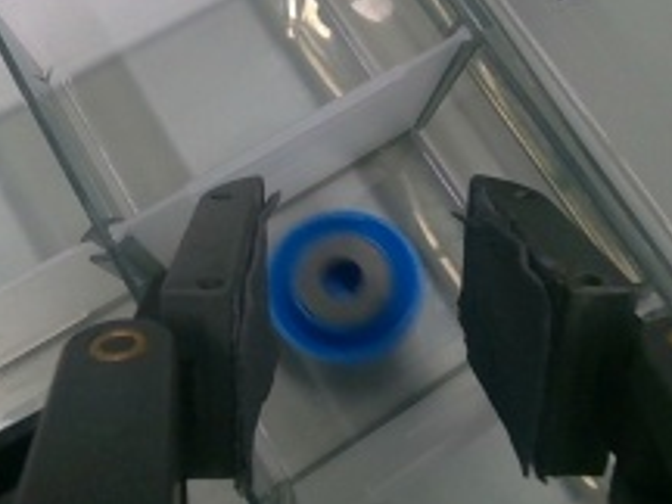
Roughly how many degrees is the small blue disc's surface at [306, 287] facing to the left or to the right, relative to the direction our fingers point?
to the right by 6°

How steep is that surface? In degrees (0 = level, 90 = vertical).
9°

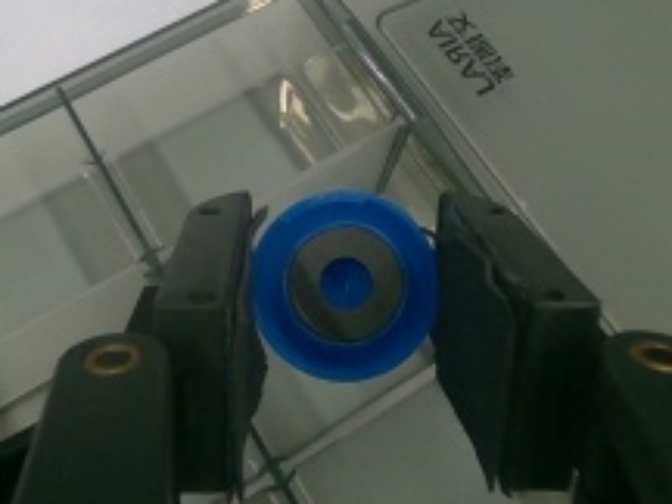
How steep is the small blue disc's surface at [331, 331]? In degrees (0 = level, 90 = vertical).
24°

